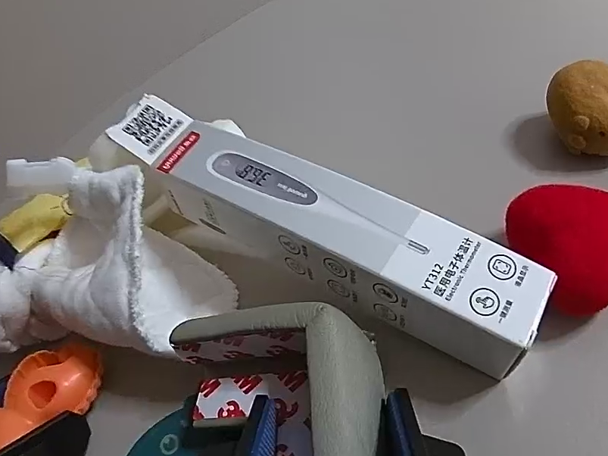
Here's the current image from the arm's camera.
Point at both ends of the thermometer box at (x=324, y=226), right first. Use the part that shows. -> (x=533, y=342) and (x=111, y=120)
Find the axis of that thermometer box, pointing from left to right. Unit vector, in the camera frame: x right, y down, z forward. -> (0.79, 0.43, -0.44)
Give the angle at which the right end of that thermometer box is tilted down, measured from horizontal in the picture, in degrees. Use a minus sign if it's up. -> 28
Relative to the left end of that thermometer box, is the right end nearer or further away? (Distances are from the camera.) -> Nearer
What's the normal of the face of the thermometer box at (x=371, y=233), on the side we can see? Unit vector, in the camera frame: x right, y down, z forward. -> (-0.19, -0.55, -0.81)
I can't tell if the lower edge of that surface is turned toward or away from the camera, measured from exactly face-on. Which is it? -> Toward
